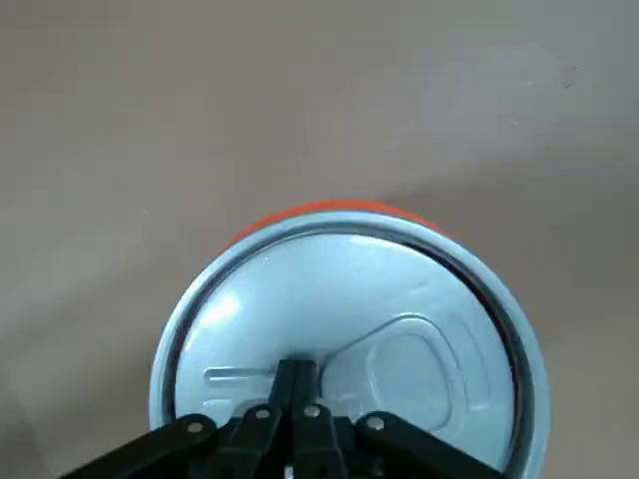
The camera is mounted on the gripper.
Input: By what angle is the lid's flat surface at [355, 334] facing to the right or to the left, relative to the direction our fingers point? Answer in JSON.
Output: {"direction": "left", "degrees": 4}
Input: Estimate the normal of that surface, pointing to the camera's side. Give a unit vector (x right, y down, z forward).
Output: (-0.08, 0.02, -1.00)
